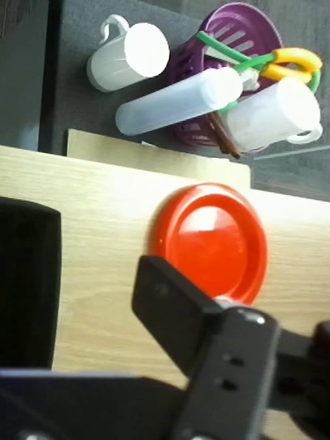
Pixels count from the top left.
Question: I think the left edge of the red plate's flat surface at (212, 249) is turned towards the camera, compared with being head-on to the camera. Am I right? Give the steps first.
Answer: Normal (right, down, forward): (0.71, -0.04, -0.71)
Result: yes

